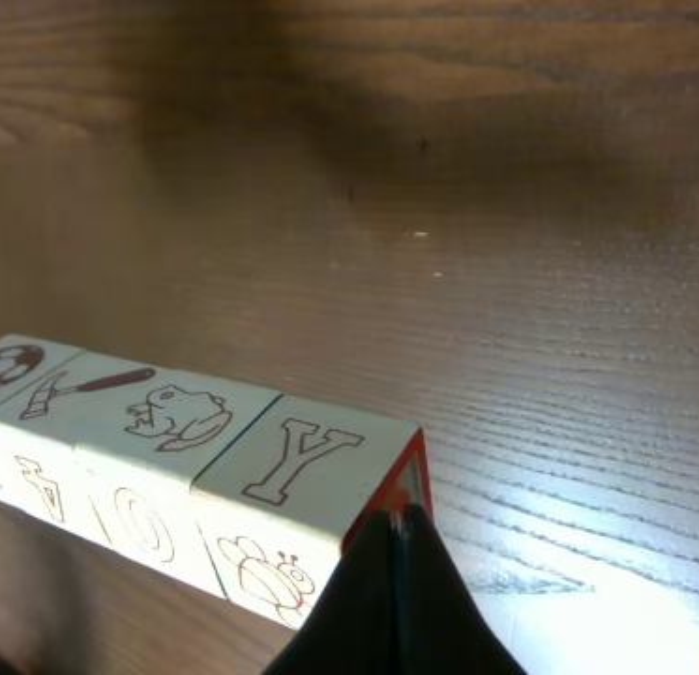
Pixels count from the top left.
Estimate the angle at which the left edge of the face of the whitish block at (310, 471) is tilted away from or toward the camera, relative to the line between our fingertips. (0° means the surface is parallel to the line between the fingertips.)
4 degrees away

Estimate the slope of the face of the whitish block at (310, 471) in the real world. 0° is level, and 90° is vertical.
67 degrees

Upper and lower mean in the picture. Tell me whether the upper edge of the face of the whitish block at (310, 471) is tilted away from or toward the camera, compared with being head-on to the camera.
away

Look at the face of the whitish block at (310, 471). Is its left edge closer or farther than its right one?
farther

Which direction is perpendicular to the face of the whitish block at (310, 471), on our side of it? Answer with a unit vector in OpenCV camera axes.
[-0.10, -0.86, -0.50]

